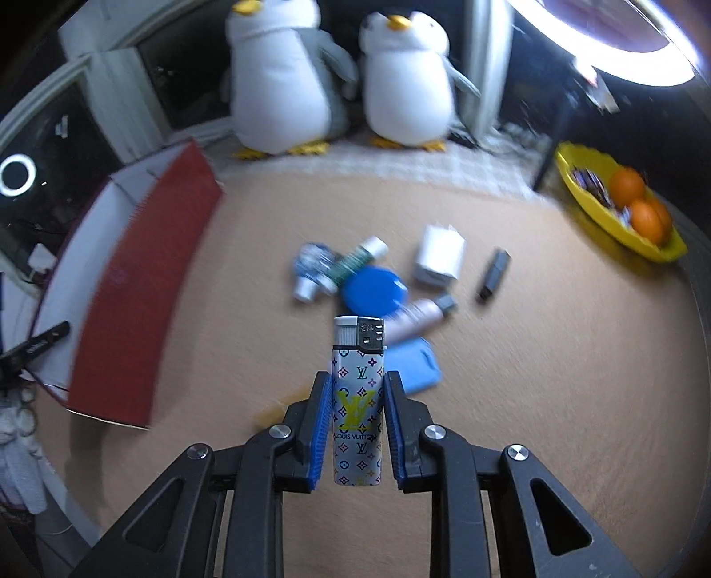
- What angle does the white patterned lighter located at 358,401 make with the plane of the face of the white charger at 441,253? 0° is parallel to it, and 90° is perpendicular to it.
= 20°
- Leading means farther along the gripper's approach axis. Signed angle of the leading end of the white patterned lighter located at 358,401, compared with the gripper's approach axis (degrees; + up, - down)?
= 70
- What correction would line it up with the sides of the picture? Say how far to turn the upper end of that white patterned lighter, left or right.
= 0°
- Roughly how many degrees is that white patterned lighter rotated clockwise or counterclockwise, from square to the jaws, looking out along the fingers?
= 0°
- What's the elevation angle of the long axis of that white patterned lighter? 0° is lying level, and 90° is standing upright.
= 22°
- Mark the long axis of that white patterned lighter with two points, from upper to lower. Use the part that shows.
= 358,315 and 358,486
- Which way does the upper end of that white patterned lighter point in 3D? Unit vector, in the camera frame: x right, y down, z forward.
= (0.00, -0.99, 0.16)
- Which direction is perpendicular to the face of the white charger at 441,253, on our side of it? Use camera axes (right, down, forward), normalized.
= (-0.08, -0.49, -0.87)
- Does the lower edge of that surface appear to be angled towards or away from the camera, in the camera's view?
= towards
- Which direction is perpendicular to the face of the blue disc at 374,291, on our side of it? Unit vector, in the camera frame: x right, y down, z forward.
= (-0.08, -0.50, -0.86)
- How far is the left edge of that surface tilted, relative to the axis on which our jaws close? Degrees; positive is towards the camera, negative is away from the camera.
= -4
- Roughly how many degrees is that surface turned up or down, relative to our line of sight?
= 29° up
